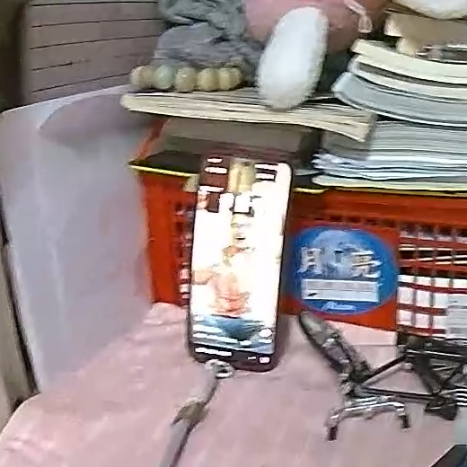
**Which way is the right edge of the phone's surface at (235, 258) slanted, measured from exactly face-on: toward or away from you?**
Toward me

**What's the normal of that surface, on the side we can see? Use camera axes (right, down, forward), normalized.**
(-0.33, 0.09, -0.94)

